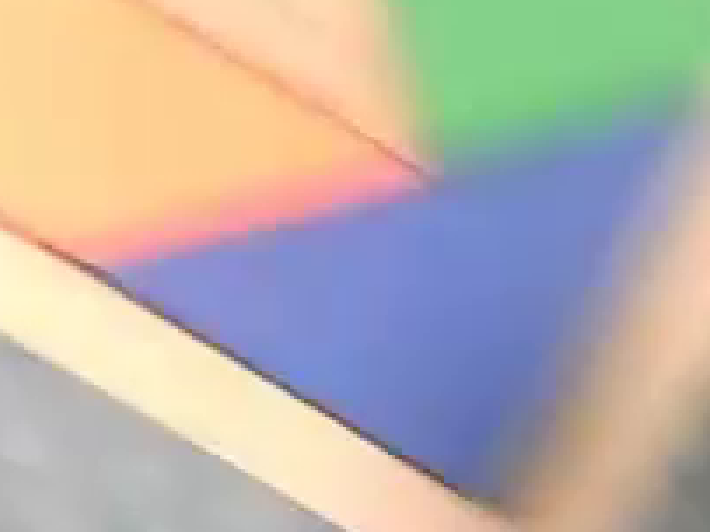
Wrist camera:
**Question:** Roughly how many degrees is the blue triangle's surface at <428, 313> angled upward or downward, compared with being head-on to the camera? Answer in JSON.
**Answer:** {"direction": "down", "degrees": 12}

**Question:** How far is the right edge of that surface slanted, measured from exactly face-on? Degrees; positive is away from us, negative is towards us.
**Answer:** 6

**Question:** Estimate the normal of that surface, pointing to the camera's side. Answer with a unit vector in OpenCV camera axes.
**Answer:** [0.06, 0.18, -0.98]

